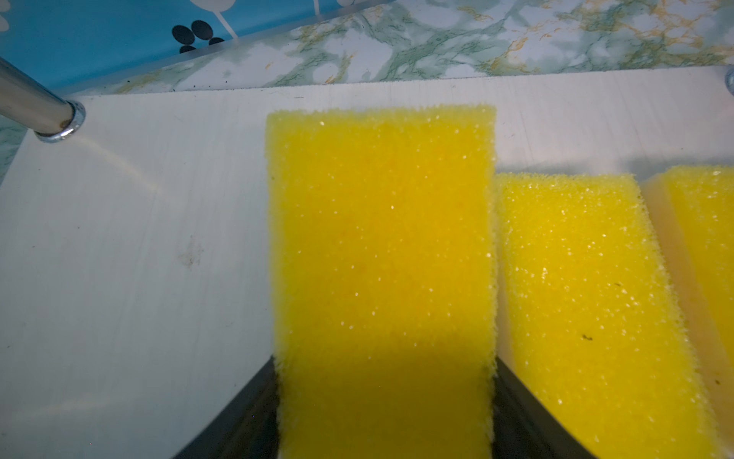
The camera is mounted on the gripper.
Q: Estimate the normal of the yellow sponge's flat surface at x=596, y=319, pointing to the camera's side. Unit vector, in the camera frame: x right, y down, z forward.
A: [-0.08, -0.29, -0.95]
